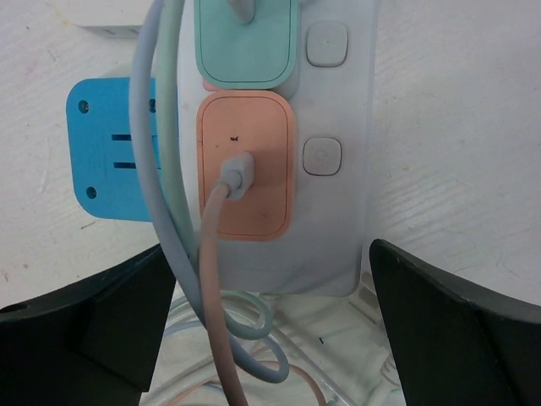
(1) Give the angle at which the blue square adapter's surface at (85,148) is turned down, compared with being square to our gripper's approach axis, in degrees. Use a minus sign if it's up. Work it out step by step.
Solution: Normal (right, down, forward): [-0.23, 0.17, -0.96]
Fingers: [0.01, -0.76, 0.65]
Result: -39
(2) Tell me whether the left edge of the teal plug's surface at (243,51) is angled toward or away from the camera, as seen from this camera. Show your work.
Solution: Normal (right, down, forward): [-0.11, 0.14, -0.98]
Result: Away
